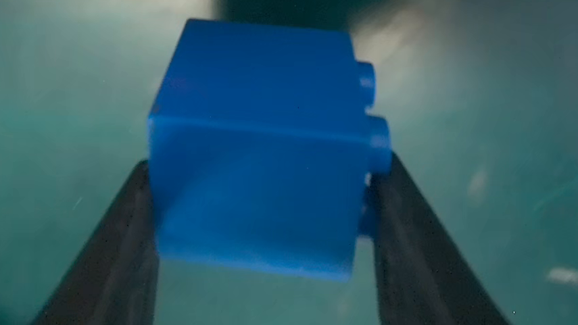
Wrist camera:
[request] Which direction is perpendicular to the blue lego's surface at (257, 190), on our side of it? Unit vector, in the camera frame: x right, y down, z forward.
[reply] x=0.02, y=0.64, z=-0.76
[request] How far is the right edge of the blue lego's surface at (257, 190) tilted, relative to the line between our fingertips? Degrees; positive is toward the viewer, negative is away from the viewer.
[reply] 3
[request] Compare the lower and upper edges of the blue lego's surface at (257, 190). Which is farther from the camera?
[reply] Lower
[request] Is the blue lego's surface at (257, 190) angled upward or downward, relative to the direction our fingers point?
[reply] Up
